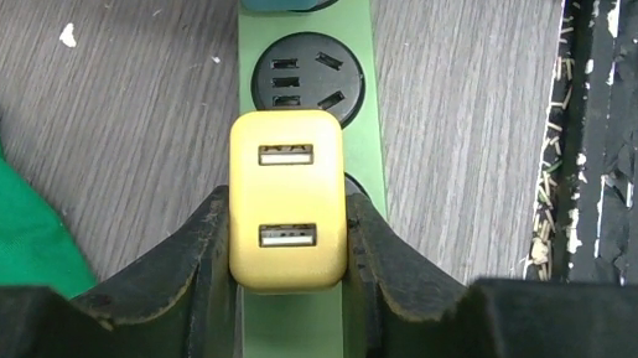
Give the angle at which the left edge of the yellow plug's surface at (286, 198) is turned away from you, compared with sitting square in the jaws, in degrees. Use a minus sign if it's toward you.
0
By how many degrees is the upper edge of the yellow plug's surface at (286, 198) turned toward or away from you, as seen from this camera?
5° away
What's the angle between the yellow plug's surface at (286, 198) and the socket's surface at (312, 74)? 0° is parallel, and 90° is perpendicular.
2°
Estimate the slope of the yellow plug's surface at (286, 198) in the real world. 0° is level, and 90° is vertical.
5°
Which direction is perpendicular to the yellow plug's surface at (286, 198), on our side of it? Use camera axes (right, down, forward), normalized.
x=0.04, y=-0.12, z=-0.99
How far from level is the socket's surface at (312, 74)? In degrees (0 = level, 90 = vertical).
3°
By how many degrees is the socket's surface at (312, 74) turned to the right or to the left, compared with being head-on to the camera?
0°
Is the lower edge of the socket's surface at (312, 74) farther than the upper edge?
No
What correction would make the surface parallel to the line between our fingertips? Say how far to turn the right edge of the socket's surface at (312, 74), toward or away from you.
Turn it 2° away from me
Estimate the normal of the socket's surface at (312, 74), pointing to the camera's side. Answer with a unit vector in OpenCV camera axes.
x=0.01, y=-0.15, z=-0.99
